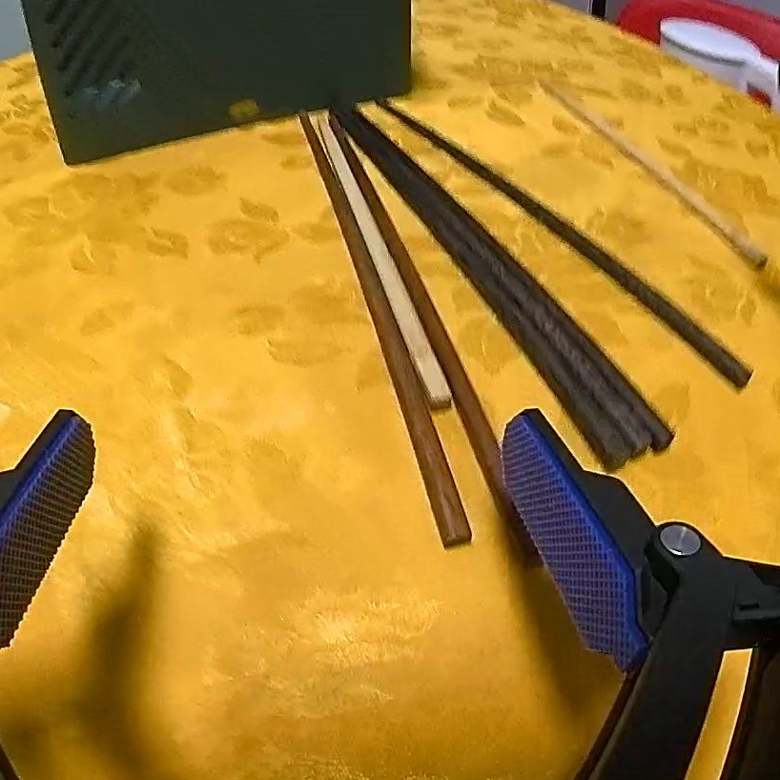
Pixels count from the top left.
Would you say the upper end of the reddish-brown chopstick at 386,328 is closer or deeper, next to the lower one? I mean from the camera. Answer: Deeper.
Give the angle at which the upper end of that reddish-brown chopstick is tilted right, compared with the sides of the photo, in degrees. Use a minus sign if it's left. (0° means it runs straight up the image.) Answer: -20
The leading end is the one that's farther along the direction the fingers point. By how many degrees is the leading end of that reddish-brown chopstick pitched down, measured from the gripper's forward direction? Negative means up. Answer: -22
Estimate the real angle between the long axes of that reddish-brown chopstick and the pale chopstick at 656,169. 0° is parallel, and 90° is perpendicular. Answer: 4 degrees.
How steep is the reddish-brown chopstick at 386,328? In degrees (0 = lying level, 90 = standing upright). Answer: 1 degree.
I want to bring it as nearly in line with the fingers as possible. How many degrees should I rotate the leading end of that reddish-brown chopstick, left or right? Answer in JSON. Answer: {"turn": "right", "degrees": 8}
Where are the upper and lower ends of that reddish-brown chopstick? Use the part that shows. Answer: 304,114 and 460,544
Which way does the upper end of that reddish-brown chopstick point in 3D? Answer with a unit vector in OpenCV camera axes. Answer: (-0.25, -0.75, 0.62)
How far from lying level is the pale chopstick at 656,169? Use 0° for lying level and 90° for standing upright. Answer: 0 degrees.
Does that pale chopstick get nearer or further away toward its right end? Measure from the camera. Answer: Nearer.
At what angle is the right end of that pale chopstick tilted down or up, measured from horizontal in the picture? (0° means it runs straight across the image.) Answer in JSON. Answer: {"direction": "down", "degrees": 39}
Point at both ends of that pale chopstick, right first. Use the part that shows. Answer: 764,266 and 539,82
